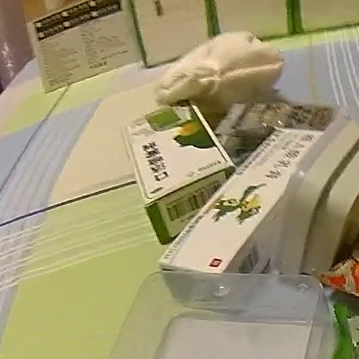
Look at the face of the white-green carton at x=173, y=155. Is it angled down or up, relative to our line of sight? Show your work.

Normal (right, down, forward): (-0.29, -0.79, -0.53)
Result: up

